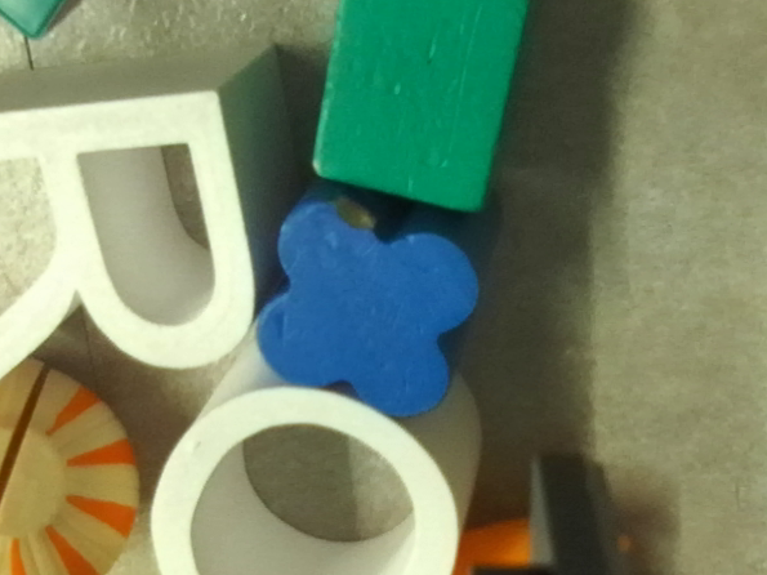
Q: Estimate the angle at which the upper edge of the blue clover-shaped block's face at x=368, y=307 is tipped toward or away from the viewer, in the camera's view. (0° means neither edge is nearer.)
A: Toward by 22 degrees.
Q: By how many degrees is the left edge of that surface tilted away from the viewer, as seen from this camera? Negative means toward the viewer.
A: 13
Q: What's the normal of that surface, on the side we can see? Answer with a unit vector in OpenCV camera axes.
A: (-0.20, 0.35, -0.91)
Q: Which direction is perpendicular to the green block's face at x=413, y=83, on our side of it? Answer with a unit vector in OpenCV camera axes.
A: (-0.20, 0.33, -0.92)
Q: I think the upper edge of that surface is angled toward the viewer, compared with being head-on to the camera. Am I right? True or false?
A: True.
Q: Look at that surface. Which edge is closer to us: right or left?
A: Right.
